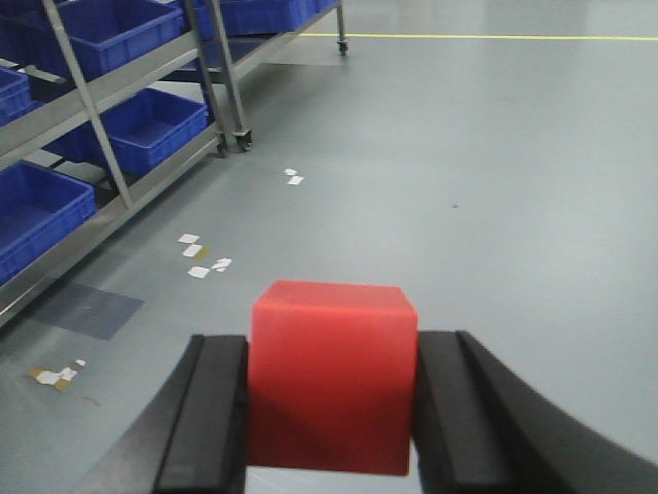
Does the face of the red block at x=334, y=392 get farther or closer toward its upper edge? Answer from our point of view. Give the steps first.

Normal (right, down, forward): x=0.01, y=0.26, z=-0.97
Result: Closer.

